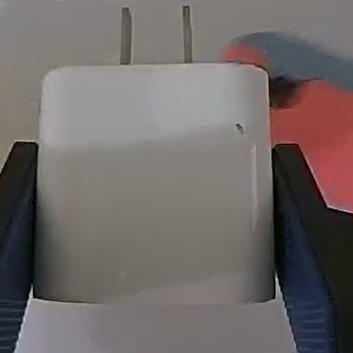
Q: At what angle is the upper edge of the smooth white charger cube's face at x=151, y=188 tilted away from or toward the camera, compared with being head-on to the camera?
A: 1° toward
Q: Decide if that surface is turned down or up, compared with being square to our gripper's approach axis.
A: Up
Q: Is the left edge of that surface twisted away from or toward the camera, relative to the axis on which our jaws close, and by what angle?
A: 9° away
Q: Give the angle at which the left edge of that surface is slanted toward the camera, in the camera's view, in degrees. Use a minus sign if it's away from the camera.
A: -8
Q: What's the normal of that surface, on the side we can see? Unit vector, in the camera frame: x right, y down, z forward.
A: (-0.10, 0.00, -0.99)
